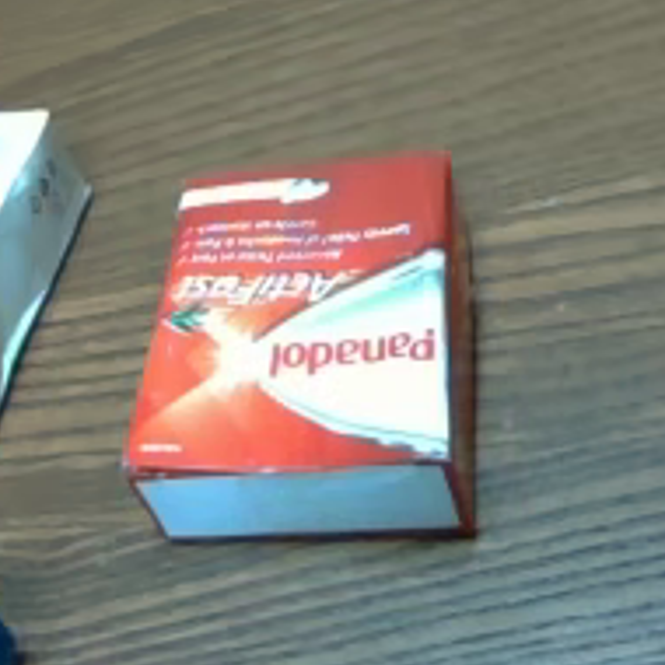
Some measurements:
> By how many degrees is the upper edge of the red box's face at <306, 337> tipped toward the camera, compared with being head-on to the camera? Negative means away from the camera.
-36
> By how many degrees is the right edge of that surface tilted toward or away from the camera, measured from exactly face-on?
16 degrees toward
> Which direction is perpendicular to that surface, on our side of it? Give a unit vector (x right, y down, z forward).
[-0.22, -0.57, -0.79]
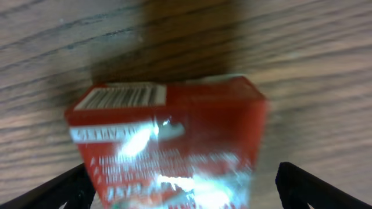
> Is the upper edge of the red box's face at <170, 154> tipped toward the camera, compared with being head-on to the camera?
yes
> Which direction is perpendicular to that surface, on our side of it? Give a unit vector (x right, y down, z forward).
[0.06, 0.40, -0.91]
